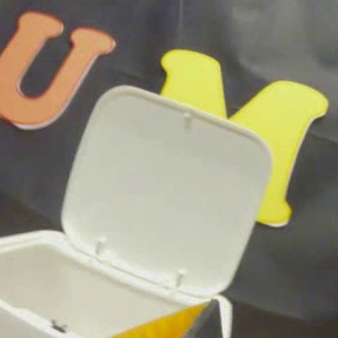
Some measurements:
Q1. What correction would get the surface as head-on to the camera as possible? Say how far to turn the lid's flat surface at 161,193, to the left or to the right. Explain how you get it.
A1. Normal (right, down, forward): (-0.25, 0.09, -0.96)
Result: turn it right by 16 degrees

